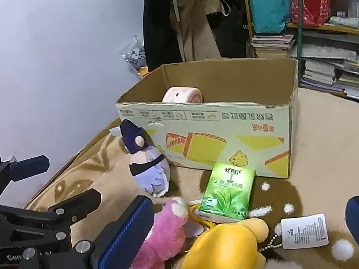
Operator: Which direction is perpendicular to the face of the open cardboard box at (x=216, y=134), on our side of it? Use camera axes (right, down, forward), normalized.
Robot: x=-0.43, y=0.64, z=-0.64
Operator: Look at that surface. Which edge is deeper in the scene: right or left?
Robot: Left.
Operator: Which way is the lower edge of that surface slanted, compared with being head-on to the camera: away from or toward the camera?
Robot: Away.
